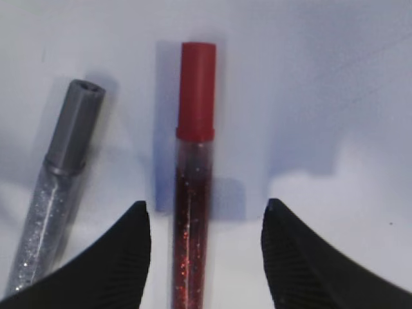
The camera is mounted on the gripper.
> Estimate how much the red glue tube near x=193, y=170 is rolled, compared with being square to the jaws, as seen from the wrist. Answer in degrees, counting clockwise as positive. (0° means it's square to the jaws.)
3
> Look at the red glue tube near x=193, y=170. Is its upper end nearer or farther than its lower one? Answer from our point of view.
nearer
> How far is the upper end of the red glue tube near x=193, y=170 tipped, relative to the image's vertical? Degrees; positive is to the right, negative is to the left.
3
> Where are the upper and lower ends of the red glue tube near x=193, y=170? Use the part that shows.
x=199, y=42 and x=187, y=308
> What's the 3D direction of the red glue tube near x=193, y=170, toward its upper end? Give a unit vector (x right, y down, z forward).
(0.06, -0.93, -0.36)
